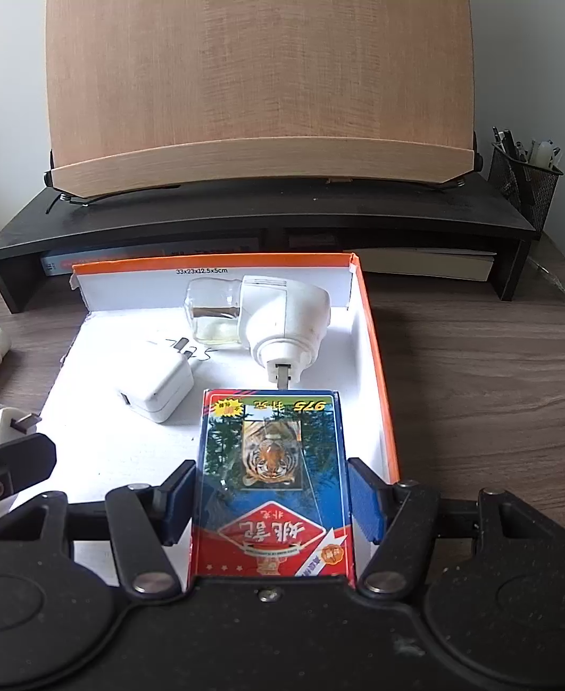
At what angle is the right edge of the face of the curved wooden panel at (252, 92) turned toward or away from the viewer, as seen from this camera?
5° toward.
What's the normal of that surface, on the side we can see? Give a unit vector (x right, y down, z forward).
[-0.01, 0.49, -0.87]
